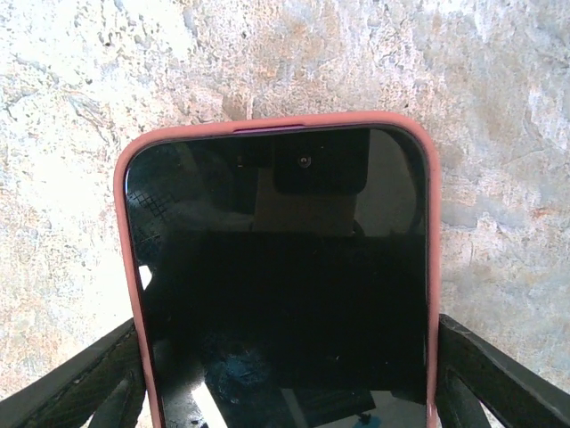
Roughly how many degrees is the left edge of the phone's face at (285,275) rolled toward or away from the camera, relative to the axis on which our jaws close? Away by 1 degree.
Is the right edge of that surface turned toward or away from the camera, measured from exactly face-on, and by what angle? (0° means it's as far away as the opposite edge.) Toward by 2 degrees.
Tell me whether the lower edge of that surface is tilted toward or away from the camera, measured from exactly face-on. Away.
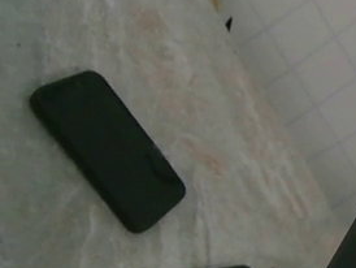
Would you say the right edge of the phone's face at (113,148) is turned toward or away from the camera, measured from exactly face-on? Away.
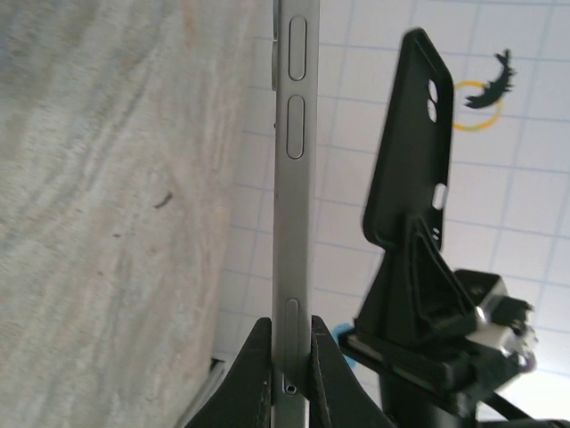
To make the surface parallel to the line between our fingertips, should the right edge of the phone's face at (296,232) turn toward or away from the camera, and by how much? 0 degrees.
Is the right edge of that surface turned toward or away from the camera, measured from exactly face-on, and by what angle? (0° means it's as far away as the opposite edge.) Away by 2 degrees.
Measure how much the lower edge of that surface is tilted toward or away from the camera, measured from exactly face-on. Away by 7 degrees.
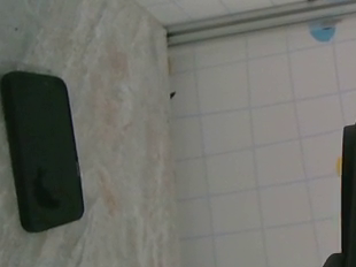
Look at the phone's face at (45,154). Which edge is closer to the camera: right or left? Left.
